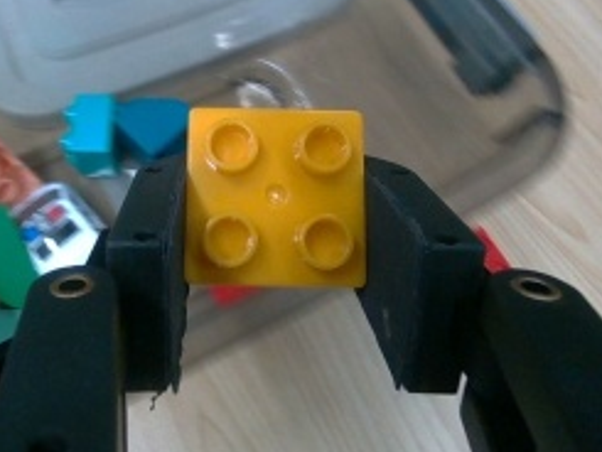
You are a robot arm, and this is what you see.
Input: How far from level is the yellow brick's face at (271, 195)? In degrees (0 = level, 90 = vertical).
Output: 16°.
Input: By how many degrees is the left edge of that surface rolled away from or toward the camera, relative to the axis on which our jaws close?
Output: Away by 1°.
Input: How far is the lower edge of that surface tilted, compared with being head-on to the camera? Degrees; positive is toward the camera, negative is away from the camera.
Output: 4
